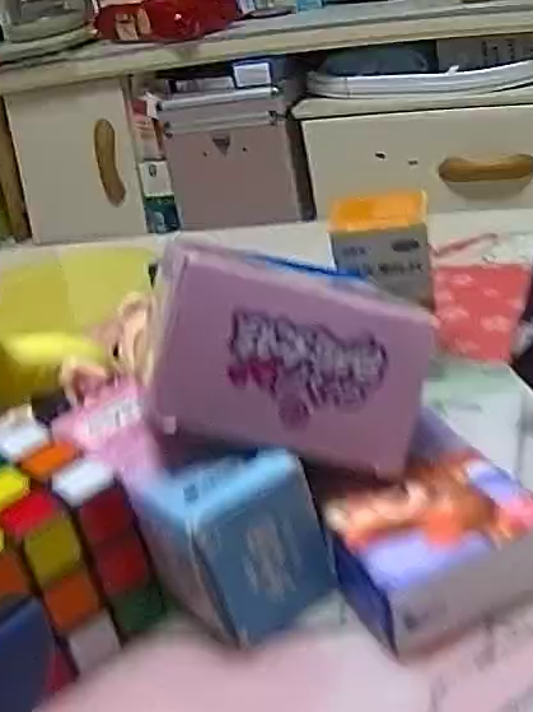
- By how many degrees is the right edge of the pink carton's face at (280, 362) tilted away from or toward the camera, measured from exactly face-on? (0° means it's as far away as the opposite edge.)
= 6° away
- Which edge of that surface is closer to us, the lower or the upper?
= upper
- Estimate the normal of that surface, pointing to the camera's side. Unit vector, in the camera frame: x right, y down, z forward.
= [0.09, 0.17, -0.98]
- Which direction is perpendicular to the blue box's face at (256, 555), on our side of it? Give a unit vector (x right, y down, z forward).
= [0.48, 0.17, -0.86]
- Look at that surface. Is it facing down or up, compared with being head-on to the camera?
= down
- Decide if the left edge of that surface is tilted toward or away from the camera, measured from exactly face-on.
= toward
